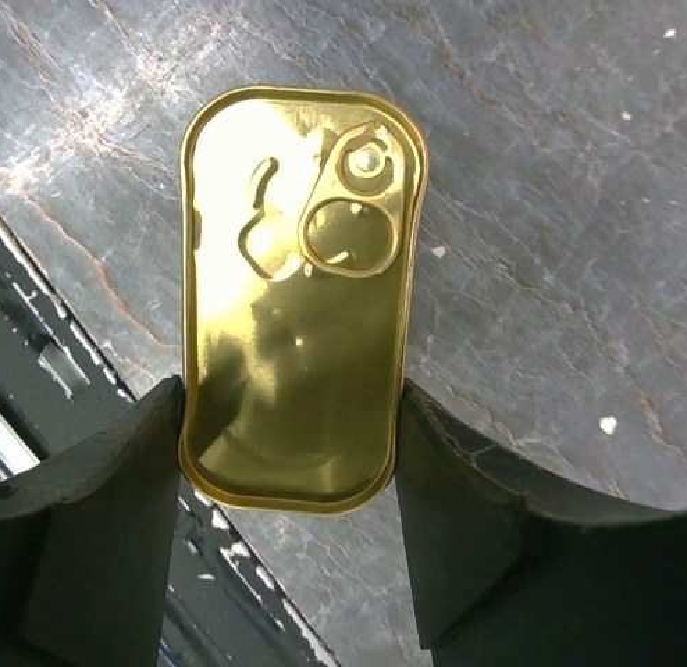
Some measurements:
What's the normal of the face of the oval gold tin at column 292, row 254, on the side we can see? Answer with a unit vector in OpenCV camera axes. x=0.04, y=0.18, z=-0.98
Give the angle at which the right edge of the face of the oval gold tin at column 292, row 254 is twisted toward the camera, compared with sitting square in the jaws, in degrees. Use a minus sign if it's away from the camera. 3
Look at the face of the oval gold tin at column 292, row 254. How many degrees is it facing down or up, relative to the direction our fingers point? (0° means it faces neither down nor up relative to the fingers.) up by 40 degrees
